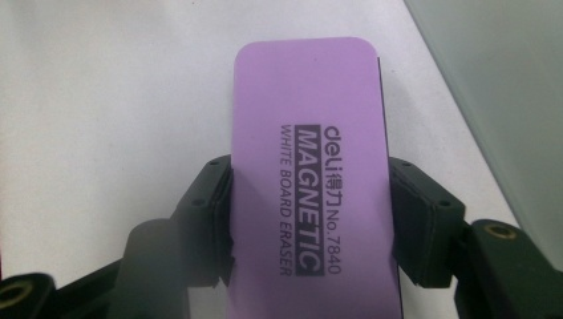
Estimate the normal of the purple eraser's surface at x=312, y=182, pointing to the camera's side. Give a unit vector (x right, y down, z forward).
x=-0.08, y=-0.25, z=-0.97
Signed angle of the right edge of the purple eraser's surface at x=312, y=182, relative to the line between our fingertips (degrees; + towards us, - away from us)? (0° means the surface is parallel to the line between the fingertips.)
5
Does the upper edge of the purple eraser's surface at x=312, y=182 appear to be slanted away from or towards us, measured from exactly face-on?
Away
